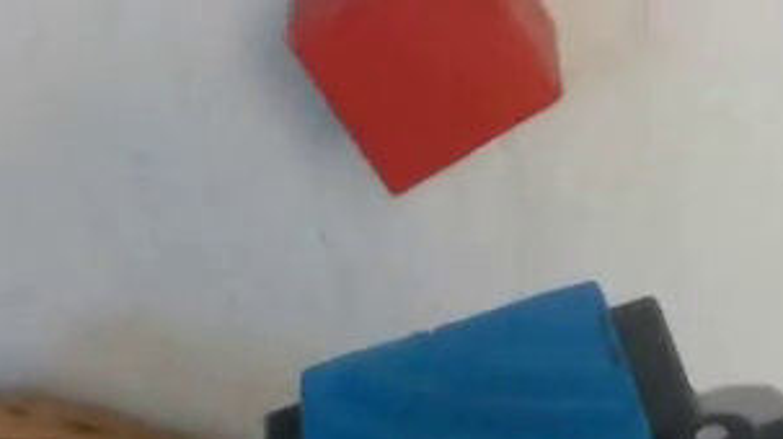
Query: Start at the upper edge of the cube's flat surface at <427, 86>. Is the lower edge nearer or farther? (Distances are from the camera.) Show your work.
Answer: Normal (right, down, forward): [-0.01, 0.51, -0.86]
Result: Farther.
